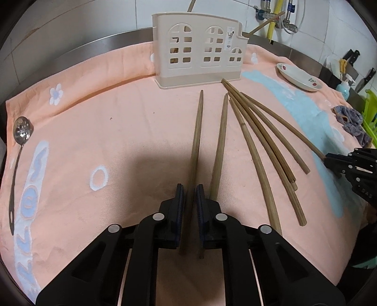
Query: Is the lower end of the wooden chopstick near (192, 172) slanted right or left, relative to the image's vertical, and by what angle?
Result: left by 7 degrees
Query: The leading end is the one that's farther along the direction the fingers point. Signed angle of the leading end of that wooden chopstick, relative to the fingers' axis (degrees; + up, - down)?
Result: 36
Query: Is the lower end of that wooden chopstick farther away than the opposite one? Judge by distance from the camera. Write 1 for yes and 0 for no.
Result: 0
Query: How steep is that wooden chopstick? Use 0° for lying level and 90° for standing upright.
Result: 0 degrees
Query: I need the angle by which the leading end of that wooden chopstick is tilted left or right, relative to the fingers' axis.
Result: right by 8 degrees
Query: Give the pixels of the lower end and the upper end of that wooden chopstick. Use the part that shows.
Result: (182, 254) and (202, 90)
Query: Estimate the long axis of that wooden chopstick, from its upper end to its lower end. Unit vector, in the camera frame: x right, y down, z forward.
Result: x=-0.12, y=0.78, z=-0.62
